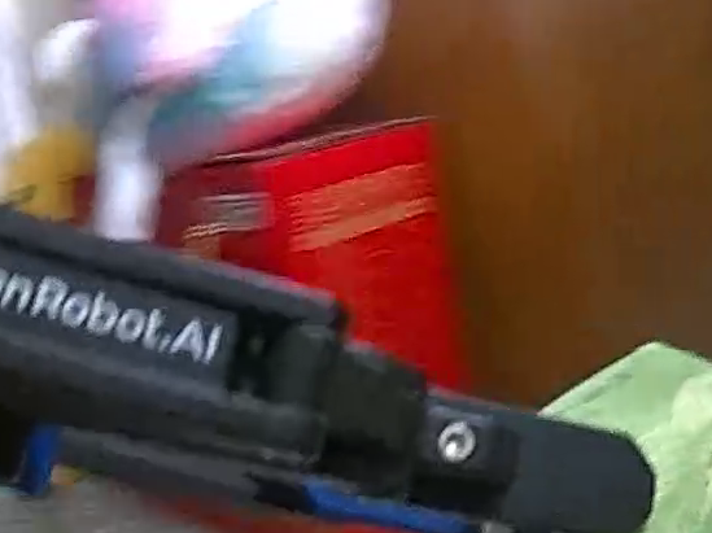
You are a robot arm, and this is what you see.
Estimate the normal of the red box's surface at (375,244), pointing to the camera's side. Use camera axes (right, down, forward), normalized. [0.65, 0.03, -0.76]
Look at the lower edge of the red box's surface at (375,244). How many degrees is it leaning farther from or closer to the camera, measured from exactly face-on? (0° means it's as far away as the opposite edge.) Farther by 2 degrees.
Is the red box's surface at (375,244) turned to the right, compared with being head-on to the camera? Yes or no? Yes.
